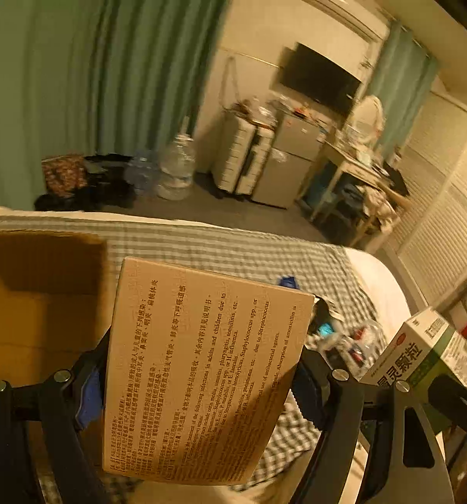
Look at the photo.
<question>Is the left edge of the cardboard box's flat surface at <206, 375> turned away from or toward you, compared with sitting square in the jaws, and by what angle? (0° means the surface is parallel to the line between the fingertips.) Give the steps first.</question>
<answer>Normal (right, down, forward): x=0.26, y=-0.08, z=-0.96
Line between the fingertips: x=0.99, y=0.01, z=0.16
Result: 6° toward</answer>
